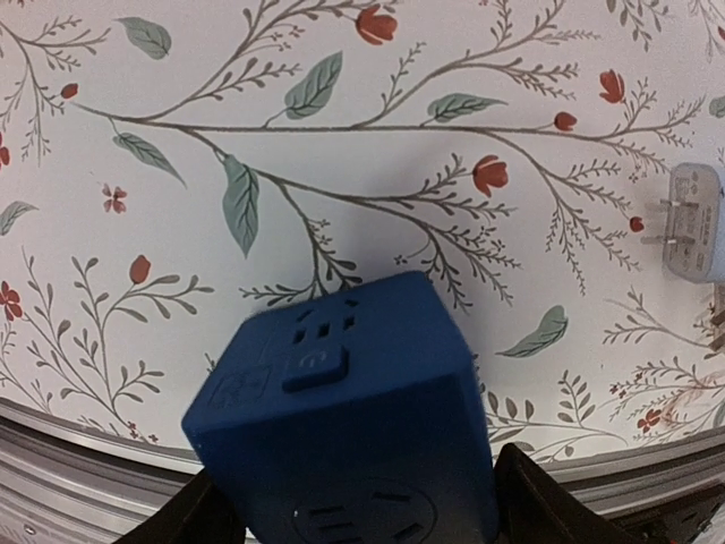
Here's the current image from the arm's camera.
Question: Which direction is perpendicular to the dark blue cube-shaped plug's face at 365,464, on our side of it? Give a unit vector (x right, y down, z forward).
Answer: x=0.00, y=0.25, z=-0.97

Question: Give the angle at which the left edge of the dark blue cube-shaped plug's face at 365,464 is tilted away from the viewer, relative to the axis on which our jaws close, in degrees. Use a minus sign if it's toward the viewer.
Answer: 0

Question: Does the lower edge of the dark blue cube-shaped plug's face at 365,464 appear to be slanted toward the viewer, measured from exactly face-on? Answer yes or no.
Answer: no

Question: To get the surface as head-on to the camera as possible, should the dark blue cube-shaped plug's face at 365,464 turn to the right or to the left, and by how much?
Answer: turn it 1° left

